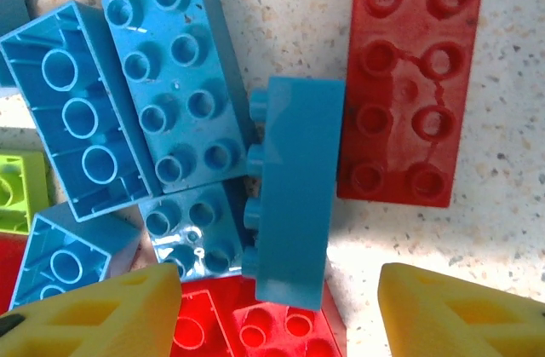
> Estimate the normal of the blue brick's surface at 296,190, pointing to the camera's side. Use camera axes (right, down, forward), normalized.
x=-0.19, y=0.26, z=-0.95
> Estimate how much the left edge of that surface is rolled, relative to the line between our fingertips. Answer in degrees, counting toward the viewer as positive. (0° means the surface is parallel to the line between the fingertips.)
-10
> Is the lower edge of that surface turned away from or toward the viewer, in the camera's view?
away from the viewer
